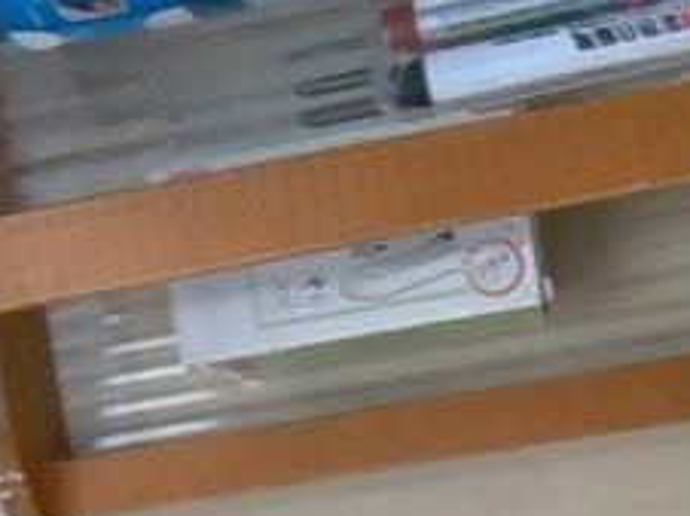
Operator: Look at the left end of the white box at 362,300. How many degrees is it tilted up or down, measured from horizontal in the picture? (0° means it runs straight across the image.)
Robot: Down by 11°
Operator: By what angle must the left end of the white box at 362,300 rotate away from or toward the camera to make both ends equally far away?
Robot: Turn it toward the camera by 10°
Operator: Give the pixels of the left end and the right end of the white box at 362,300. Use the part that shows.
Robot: 177,337 and 545,265
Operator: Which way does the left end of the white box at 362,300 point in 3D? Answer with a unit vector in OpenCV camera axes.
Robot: (-0.96, 0.20, 0.18)
